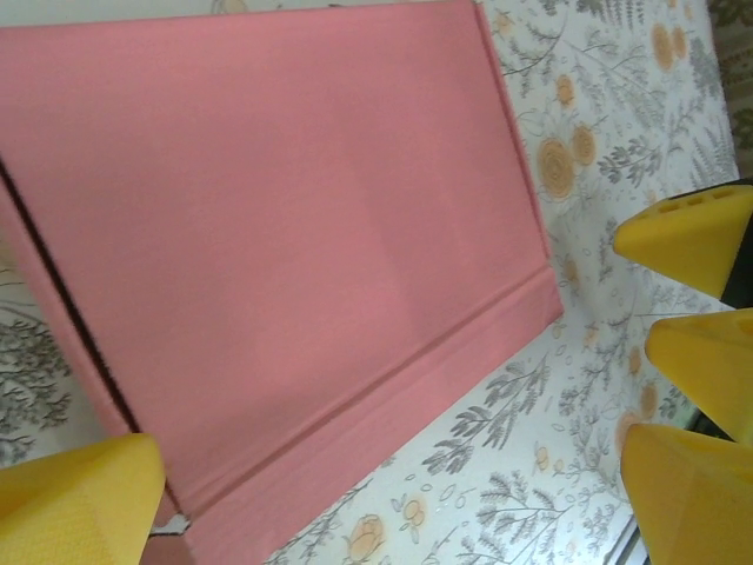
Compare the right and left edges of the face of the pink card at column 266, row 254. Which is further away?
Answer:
right
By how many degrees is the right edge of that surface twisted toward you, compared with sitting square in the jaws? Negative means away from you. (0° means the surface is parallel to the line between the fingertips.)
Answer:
-37
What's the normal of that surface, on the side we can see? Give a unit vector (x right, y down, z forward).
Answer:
(0.59, -0.06, -0.81)
